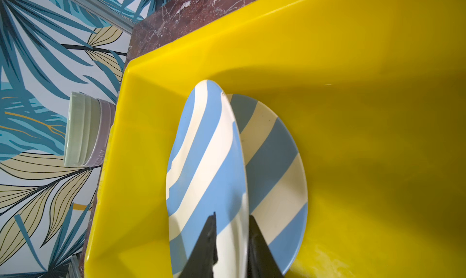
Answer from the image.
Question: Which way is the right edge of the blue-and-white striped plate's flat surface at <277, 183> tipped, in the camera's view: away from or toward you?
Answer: toward me

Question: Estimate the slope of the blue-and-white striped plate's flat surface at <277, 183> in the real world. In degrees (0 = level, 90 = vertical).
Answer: 6°

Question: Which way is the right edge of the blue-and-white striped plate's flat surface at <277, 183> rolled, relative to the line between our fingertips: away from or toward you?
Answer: toward me

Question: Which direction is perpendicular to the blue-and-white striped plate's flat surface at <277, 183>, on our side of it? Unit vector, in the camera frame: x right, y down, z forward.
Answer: [-0.65, -0.10, -0.75]

